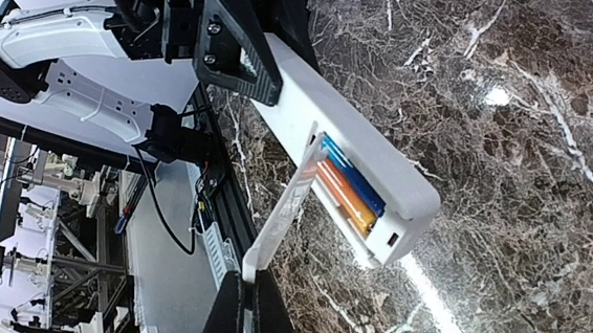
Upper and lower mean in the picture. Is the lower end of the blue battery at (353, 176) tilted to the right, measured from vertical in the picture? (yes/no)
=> Yes
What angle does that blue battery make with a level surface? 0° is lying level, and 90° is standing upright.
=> 6°
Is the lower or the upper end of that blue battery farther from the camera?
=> The upper end
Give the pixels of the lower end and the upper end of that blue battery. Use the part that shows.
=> (383, 213) and (322, 138)
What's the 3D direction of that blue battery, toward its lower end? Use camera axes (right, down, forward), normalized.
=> x=0.46, y=0.67, z=-0.59
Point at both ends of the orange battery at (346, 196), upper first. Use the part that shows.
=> (320, 163) and (372, 229)
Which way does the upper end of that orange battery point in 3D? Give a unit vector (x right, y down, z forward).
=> x=-0.47, y=-0.65, z=0.59
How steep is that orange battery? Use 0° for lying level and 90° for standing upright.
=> 6°
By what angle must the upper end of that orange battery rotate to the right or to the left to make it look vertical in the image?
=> Turn it 38° to the right
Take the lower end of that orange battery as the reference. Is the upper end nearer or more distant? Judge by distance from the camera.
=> More distant
